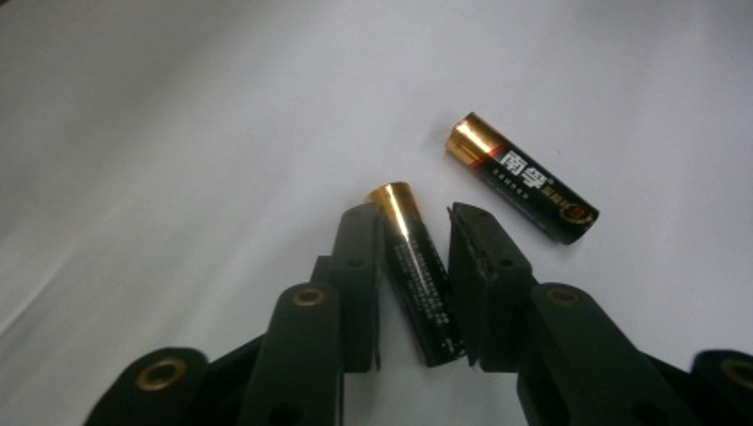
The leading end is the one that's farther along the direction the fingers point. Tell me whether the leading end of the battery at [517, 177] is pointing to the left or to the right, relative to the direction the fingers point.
to the left
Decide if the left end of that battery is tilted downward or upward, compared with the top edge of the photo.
upward
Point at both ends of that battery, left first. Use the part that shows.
[455, 126] and [584, 232]
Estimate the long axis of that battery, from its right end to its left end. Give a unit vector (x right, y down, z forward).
[-0.73, -0.66, 0.18]
